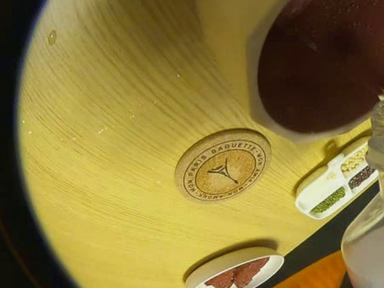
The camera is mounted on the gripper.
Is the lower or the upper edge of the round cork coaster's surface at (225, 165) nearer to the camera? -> Upper
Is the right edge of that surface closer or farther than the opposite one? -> Farther
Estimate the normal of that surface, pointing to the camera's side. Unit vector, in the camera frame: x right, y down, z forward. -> [0.34, 0.61, -0.71]
